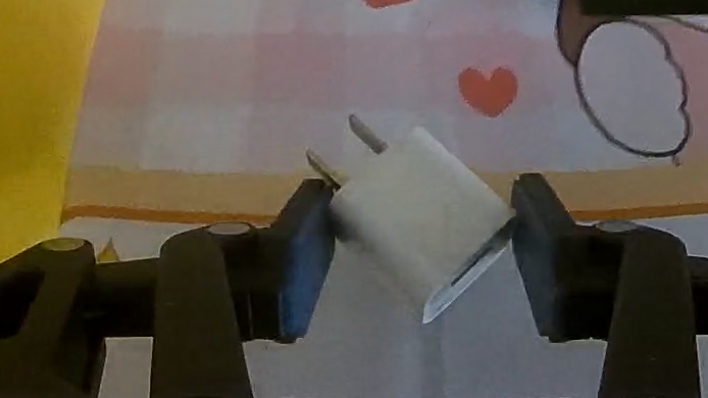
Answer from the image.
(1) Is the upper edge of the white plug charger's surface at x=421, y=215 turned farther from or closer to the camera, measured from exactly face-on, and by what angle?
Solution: 24 degrees farther
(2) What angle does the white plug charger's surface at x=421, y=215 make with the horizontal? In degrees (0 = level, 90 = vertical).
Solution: 11 degrees
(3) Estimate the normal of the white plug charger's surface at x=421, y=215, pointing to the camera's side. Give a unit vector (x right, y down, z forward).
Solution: x=-0.16, y=-0.42, z=-0.89
